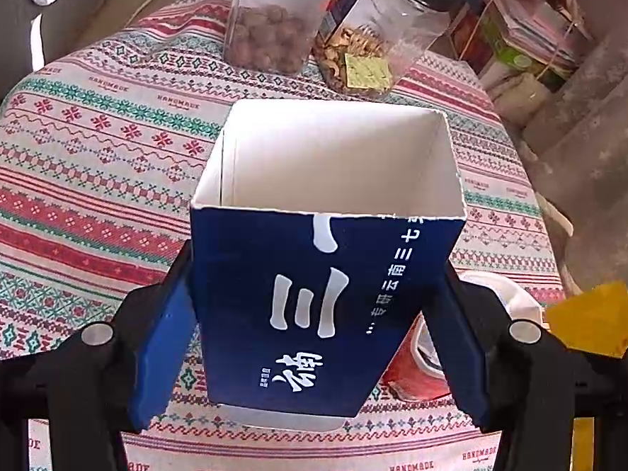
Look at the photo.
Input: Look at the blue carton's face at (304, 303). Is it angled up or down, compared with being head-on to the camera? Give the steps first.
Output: Normal (right, down, forward): (-0.01, 0.66, -0.75)
Result: Down
